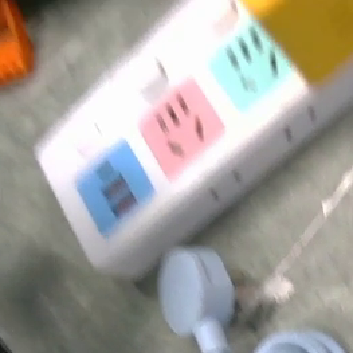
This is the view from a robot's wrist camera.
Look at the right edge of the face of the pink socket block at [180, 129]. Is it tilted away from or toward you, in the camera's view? toward
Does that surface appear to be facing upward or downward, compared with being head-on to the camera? up
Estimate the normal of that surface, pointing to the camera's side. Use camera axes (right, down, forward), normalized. [-0.53, -0.27, -0.81]
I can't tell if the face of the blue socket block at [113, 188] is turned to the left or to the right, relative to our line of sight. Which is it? left
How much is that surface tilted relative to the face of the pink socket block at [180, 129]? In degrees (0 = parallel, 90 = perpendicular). 0 degrees
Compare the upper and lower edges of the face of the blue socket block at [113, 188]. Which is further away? upper
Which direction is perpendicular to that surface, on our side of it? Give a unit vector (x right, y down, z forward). [-0.53, -0.27, -0.80]
